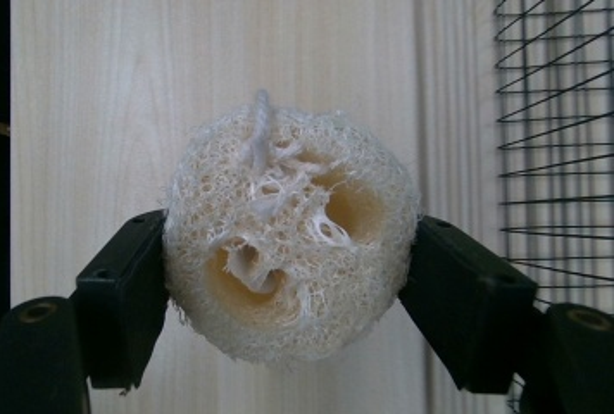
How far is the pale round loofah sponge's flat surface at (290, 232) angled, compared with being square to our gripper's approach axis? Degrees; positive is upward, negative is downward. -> 12
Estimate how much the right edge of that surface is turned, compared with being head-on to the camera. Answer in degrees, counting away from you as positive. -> 6
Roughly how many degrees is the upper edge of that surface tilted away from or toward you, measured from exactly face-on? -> 10° toward.
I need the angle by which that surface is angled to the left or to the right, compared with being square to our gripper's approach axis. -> 1° left.
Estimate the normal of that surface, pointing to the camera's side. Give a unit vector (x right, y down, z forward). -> (0.15, 0.11, -0.98)
